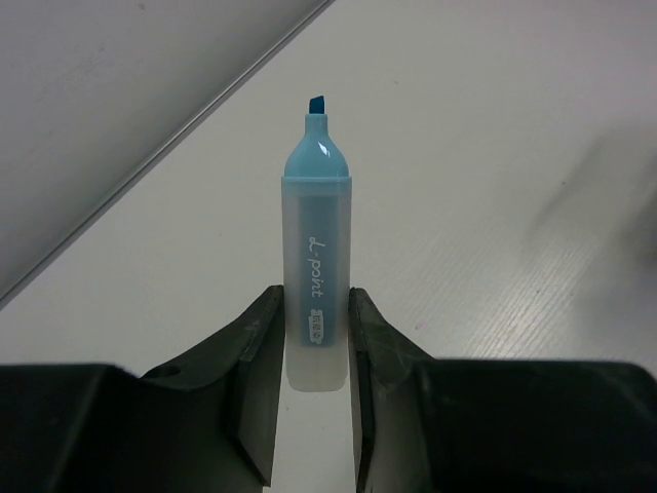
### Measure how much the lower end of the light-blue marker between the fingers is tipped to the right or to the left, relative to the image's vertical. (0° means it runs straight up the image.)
0 degrees.

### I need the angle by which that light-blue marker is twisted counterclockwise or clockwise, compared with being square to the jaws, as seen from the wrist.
CW by 1 degree.

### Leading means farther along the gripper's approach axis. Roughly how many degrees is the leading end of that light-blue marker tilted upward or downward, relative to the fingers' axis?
Up by 55 degrees.

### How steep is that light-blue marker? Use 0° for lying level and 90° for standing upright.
43 degrees.

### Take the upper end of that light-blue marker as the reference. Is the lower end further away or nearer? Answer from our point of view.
Further away.

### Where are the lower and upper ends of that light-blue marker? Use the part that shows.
column 316, row 390 and column 316, row 97

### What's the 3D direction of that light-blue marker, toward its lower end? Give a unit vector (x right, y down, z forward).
x=-0.01, y=0.96, z=0.27

